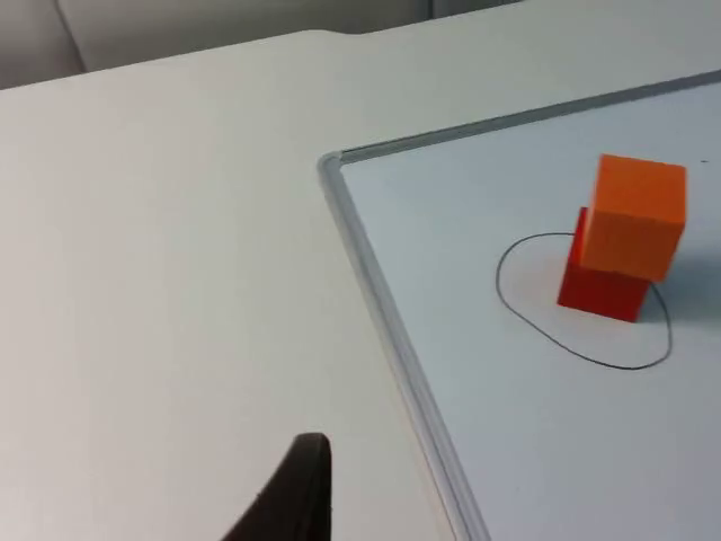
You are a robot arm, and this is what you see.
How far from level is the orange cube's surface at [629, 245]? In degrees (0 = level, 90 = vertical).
88°.
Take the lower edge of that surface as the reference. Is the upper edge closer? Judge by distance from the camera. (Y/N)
Y
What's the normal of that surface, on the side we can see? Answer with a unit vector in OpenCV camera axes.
[-0.31, 0.74, -0.60]
